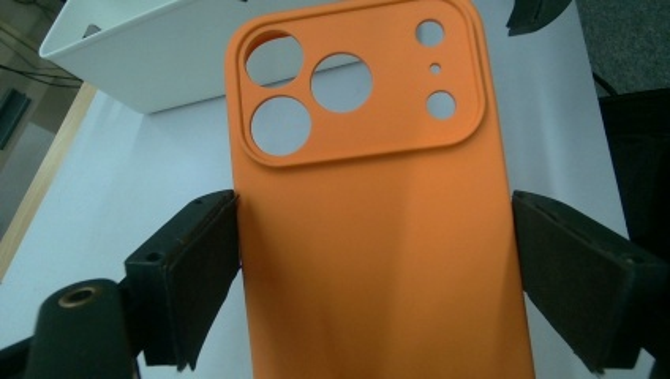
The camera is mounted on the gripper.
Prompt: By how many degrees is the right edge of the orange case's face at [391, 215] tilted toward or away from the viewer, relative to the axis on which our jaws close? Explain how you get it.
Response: Normal (right, down, forward): x=-0.07, y=-0.06, z=-1.00
Line between the fingertips: x=1.00, y=0.00, z=0.00
Result: 4 degrees toward

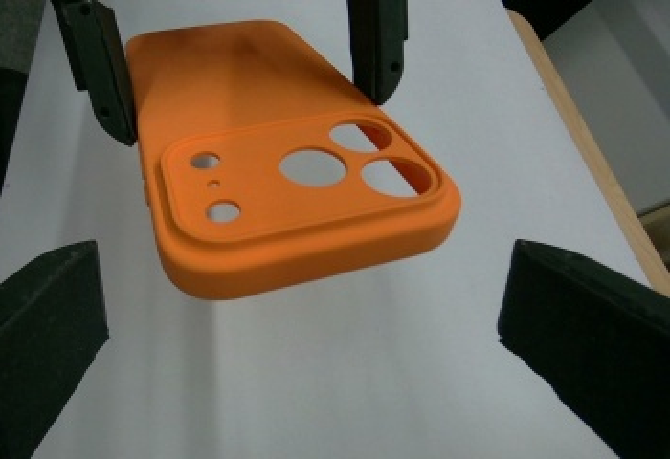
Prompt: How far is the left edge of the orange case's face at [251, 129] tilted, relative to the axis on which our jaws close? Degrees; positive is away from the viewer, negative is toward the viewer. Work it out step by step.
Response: Normal (right, down, forward): x=0.12, y=-0.72, z=-0.68
Line between the fingertips: x=0.98, y=0.01, z=0.18
Result: 0

